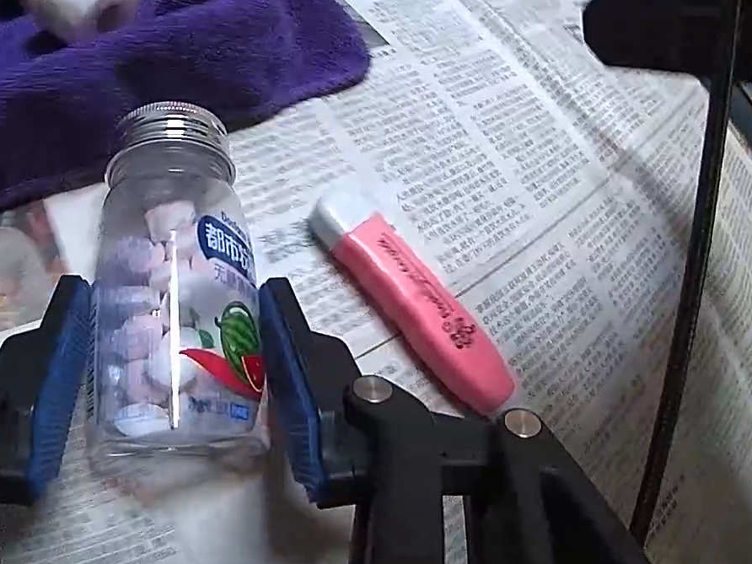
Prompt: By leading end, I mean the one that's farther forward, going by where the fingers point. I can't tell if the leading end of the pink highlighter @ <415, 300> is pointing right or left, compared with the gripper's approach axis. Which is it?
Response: left

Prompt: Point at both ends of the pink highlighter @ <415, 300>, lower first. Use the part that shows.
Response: <505, 405> and <320, 196>

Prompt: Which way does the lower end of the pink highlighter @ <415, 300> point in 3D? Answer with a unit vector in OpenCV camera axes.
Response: x=0.67, y=0.74, z=-0.08

